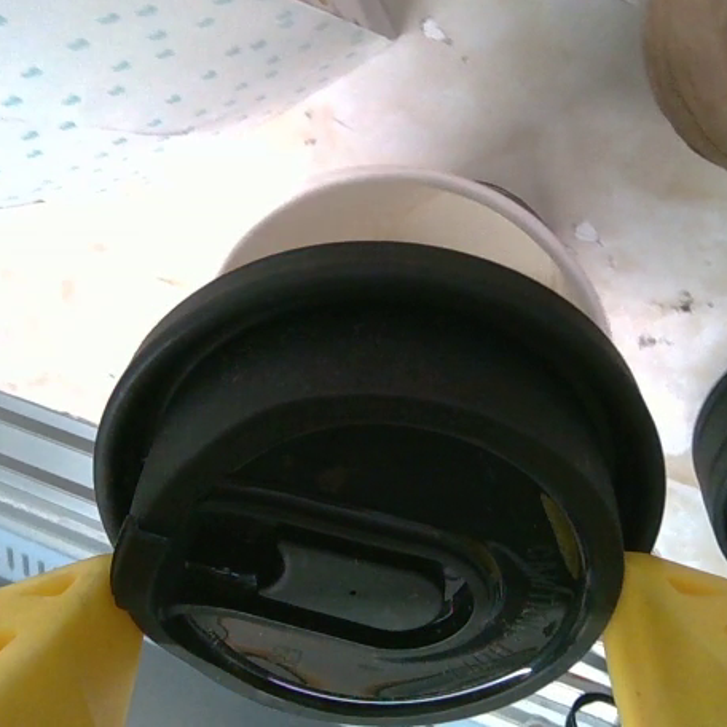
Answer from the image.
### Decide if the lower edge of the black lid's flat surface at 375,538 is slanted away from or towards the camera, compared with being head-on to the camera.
Away

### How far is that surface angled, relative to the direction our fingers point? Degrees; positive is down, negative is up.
5

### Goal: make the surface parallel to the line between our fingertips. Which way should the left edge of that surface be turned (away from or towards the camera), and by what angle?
Turn it 2° towards the camera

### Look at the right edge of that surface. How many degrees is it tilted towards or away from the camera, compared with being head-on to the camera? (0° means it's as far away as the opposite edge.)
2° towards

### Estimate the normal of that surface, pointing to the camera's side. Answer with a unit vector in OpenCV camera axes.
x=-0.04, y=0.52, z=-0.85

